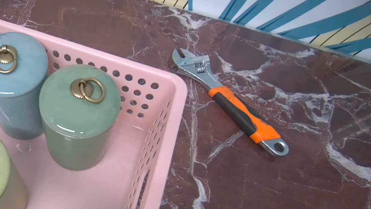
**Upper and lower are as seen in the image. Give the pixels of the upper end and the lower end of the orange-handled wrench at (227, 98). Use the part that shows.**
(176, 47) and (284, 155)

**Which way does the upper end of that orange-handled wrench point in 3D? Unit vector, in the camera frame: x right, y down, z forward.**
(-0.65, -0.72, 0.26)

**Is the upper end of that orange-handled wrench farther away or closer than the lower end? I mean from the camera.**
Farther away.

